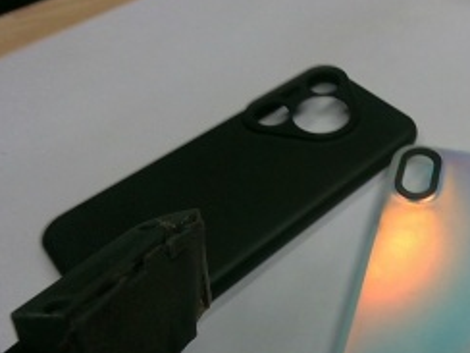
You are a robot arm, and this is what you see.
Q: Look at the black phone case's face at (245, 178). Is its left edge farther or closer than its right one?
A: farther
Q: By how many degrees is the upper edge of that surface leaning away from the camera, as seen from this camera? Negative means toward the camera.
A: 41
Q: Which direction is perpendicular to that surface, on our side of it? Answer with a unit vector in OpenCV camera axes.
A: x=-0.23, y=-0.65, z=-0.73
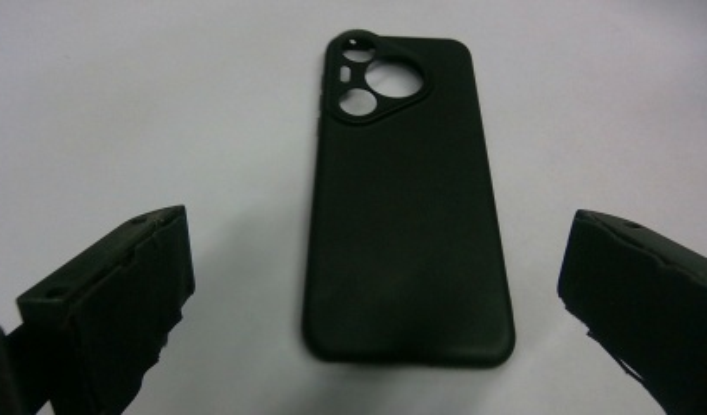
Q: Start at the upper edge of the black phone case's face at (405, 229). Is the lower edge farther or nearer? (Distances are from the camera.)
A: nearer
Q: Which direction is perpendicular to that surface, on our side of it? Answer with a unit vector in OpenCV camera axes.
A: x=0.04, y=-0.45, z=-0.89
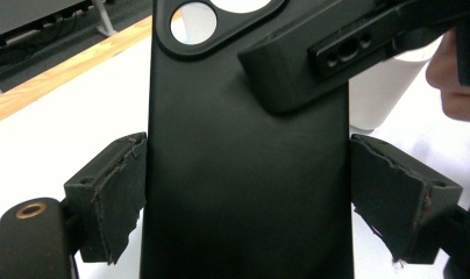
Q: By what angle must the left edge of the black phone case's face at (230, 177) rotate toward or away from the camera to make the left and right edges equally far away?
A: turn it 4 degrees toward the camera
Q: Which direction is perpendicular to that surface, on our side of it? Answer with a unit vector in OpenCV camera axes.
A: x=-0.05, y=-0.15, z=-0.99
